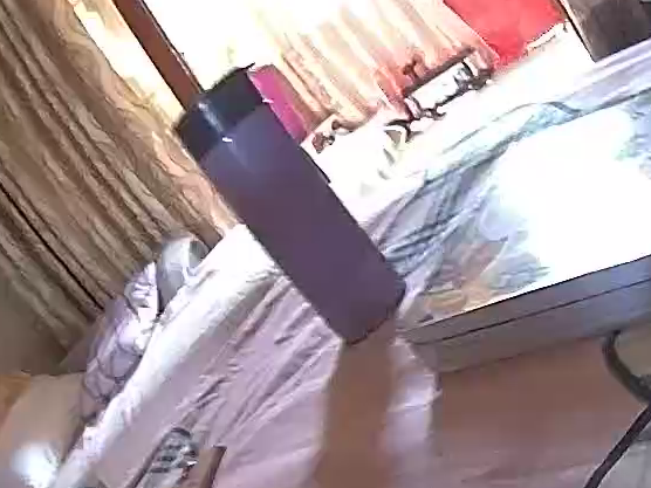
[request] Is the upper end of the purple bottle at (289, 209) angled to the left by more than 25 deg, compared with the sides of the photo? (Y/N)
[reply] Y
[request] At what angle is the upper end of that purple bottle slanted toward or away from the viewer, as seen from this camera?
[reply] toward the viewer by 6 deg
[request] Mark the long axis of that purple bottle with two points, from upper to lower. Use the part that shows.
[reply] (202, 93) and (384, 322)
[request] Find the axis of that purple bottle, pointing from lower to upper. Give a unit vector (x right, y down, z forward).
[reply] [-0.66, -0.73, -0.17]
